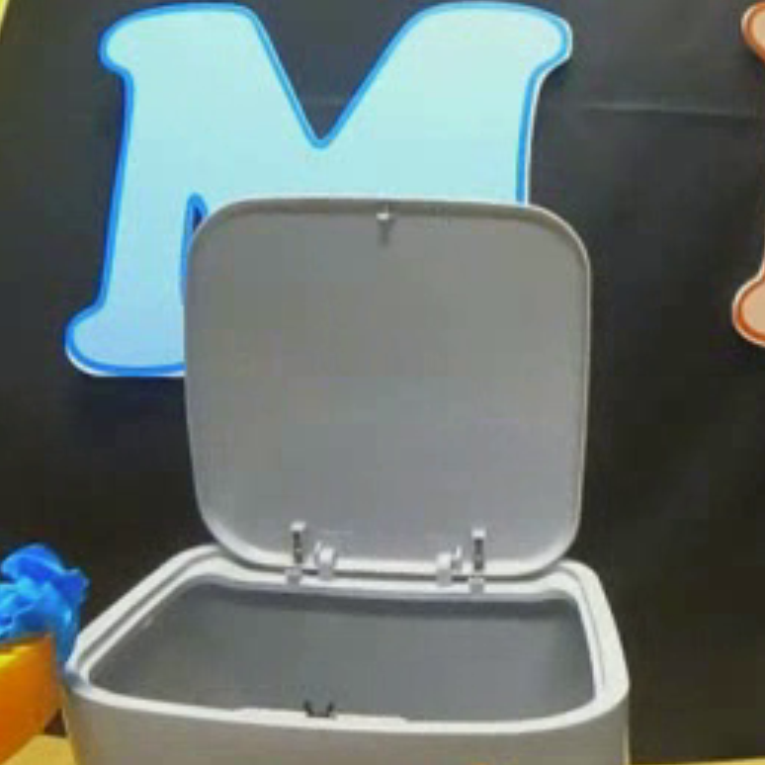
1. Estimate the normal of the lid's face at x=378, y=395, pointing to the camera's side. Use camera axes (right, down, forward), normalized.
(-0.13, 0.19, -0.97)
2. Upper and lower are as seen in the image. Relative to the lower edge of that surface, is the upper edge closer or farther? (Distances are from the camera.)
closer
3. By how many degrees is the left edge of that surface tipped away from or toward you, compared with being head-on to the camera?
8° away from me
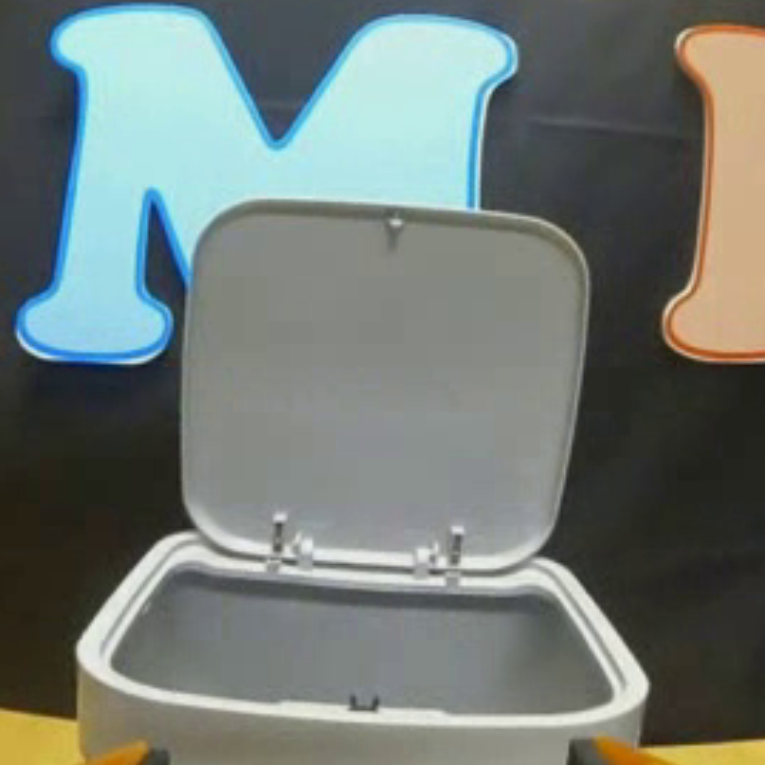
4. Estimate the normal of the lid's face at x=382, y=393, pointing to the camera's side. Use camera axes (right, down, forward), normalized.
(0.02, 0.20, -0.98)
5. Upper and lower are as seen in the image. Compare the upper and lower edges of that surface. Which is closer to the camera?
the upper edge
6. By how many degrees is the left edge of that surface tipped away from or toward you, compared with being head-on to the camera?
1° toward me
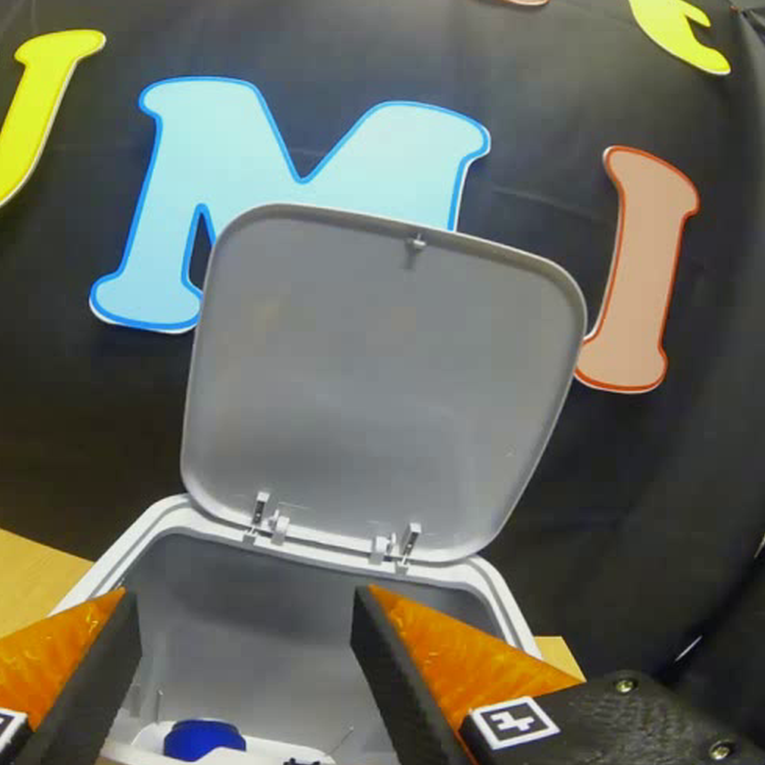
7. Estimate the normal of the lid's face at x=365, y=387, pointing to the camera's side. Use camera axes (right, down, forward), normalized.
(0.06, 0.27, -0.96)
